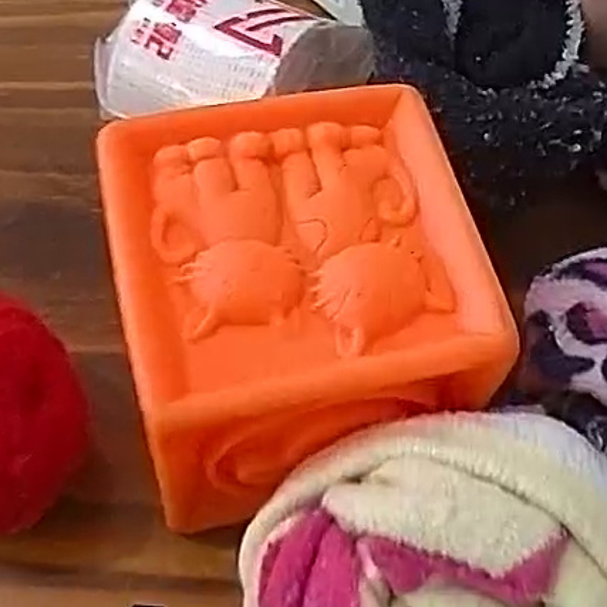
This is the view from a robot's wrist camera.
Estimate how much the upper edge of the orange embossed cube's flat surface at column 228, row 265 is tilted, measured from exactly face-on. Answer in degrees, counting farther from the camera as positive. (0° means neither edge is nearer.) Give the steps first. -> Normal (right, down, forward): x=0.08, y=-0.50, z=-0.86
Result: 33
